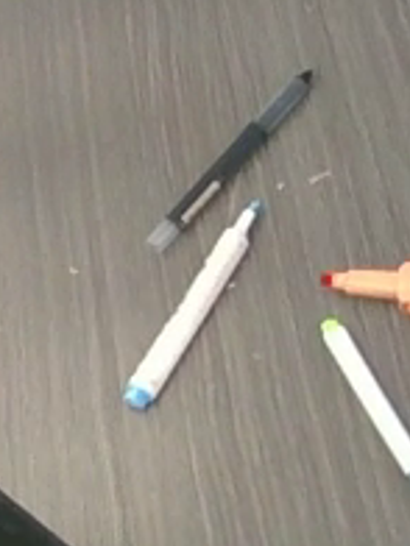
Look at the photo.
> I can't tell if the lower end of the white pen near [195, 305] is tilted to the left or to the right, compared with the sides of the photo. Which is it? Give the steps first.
Ends: lower [132, 407]; upper [259, 201]
Result: left
